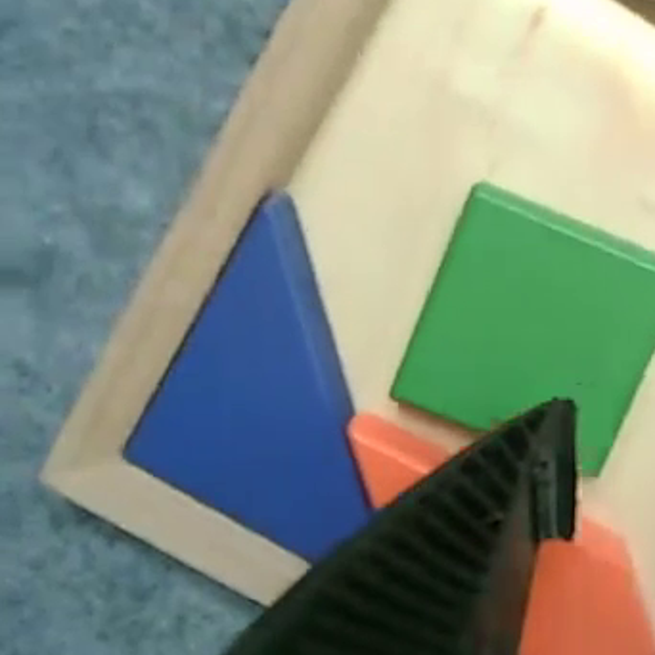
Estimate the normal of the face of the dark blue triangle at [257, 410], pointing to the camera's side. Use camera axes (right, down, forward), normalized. x=-0.34, y=0.22, z=-0.91
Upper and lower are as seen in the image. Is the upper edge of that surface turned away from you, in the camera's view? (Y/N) N
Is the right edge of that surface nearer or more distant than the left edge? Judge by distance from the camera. nearer
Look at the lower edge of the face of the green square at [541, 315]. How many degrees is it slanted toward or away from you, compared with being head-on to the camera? away by 13°
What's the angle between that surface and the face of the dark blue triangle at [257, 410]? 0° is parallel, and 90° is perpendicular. 1°
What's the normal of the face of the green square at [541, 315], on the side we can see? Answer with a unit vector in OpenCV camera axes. x=-0.35, y=0.23, z=-0.91
